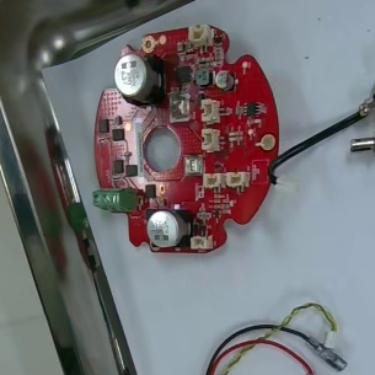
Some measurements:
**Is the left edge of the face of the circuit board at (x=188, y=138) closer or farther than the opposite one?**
Farther

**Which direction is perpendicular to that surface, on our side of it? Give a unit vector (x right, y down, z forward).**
x=-0.43, y=-0.03, z=-0.90

